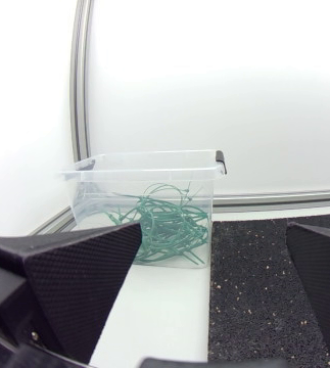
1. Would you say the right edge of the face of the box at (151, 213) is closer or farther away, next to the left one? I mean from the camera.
Closer
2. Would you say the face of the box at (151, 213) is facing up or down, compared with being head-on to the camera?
Down
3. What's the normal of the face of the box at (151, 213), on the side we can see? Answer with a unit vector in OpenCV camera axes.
x=-0.23, y=0.42, z=-0.88
